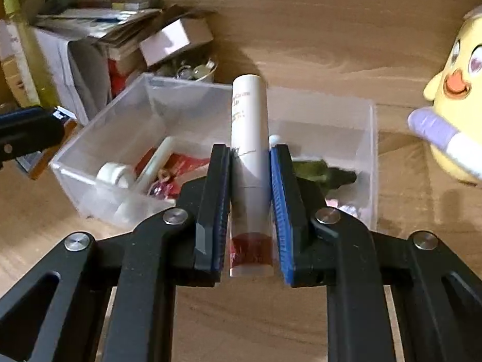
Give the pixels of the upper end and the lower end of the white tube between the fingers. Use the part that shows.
[250, 74] and [252, 276]
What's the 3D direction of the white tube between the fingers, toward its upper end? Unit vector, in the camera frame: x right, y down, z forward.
[0.01, -0.94, 0.34]
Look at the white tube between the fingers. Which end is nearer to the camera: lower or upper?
lower
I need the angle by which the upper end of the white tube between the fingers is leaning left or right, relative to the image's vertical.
left by 1°
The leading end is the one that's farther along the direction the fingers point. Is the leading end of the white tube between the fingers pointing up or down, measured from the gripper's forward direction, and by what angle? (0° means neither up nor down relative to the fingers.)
up by 37°
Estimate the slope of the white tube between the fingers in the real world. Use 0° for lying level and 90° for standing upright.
22°
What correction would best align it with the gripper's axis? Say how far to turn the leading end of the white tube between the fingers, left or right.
0°
